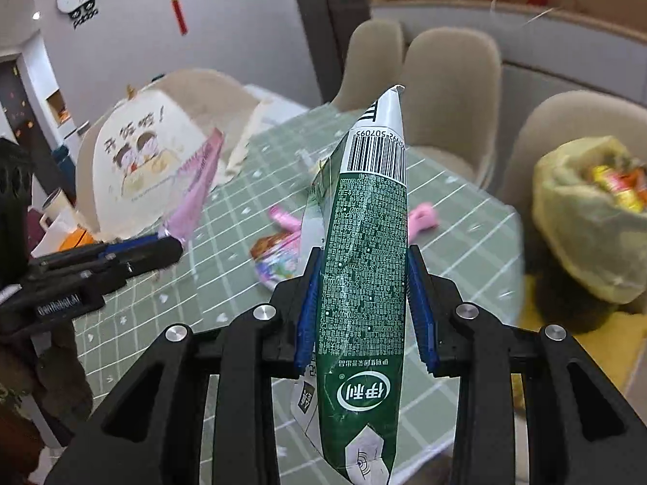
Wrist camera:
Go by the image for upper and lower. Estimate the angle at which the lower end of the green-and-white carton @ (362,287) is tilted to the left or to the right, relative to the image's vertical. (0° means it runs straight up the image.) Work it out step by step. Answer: Ends: lower (350,484); upper (373,83)
Result: To the left by 3°
